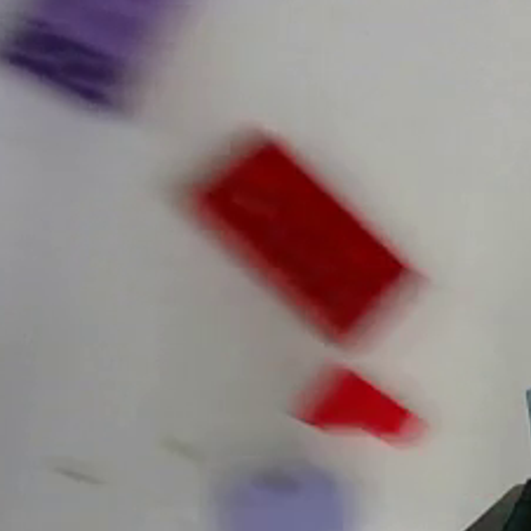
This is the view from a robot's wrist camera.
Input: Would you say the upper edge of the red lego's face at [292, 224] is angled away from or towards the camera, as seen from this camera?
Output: away from the camera
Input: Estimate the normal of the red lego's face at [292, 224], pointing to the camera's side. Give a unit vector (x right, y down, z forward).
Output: [0.14, -0.23, -0.96]
